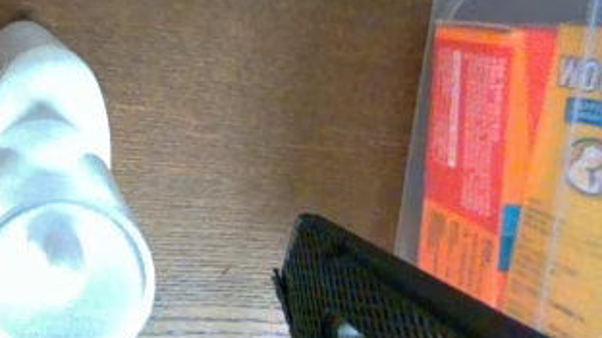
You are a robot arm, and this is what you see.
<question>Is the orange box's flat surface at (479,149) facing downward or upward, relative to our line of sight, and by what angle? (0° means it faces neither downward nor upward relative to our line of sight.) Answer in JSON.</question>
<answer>{"direction": "down", "degrees": 1}</answer>
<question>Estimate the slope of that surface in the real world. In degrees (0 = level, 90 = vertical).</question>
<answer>90°</answer>
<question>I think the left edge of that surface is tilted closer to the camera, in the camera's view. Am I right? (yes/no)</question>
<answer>no</answer>
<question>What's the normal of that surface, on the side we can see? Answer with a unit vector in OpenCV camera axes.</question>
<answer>(-0.89, 0.01, -0.45)</answer>
